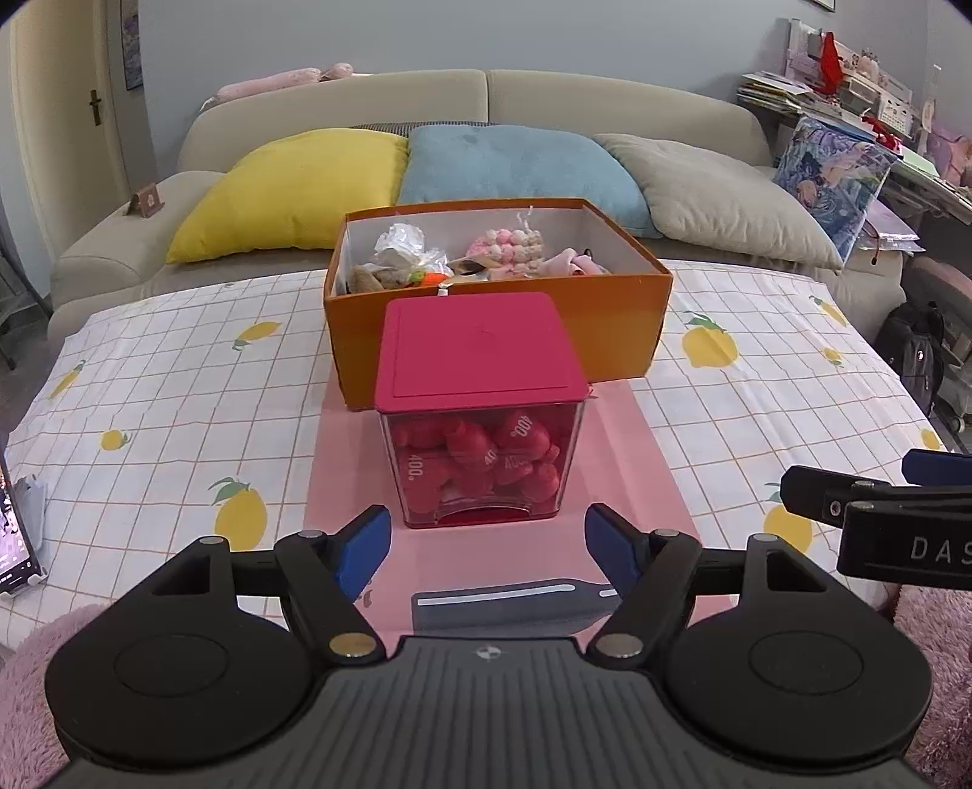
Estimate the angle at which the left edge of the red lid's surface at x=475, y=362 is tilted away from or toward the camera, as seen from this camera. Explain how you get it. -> Normal (right, down, forward): [0.02, -0.73, -0.68]
Result: 0 deg
